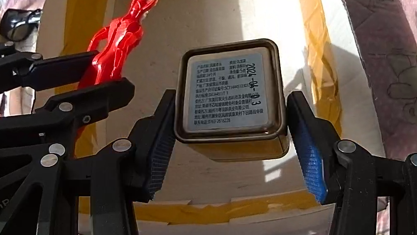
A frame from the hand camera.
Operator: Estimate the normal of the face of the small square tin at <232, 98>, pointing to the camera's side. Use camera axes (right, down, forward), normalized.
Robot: (-0.32, -0.31, -0.90)
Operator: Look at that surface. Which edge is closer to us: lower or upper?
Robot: The lower edge.
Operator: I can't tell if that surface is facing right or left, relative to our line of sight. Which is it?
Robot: Left.
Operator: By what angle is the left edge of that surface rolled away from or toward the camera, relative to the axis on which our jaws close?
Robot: Away from the camera by 14°.
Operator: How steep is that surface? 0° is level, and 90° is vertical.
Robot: 17°.
